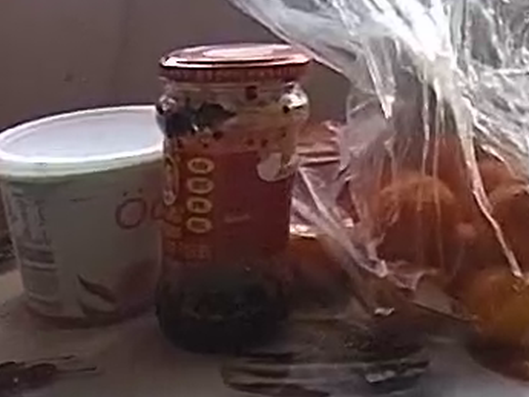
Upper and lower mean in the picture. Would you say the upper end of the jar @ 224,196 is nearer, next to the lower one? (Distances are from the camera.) yes
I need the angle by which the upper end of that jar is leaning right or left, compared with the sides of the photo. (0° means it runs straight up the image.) right by 6°
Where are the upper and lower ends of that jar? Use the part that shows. 245,44 and 212,351
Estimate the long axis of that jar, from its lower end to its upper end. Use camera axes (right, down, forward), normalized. (0.08, -0.95, -0.30)
